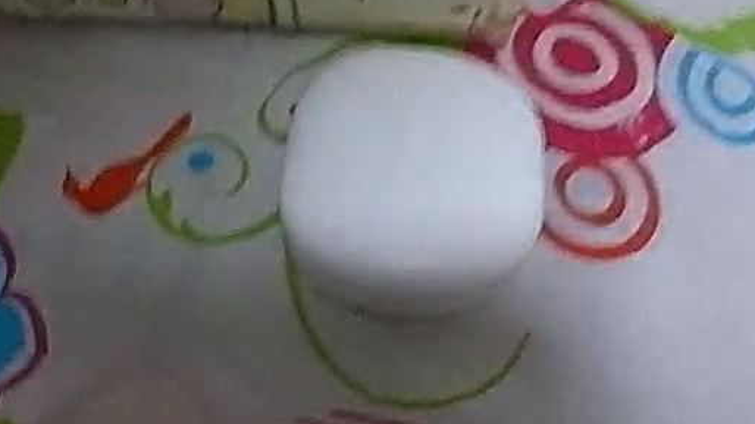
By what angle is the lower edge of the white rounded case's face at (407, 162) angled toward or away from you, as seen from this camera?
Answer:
38 deg toward
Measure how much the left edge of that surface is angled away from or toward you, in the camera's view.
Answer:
4 deg toward
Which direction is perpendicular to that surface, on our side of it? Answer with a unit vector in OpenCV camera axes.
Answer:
x=0.03, y=-0.56, z=-0.83
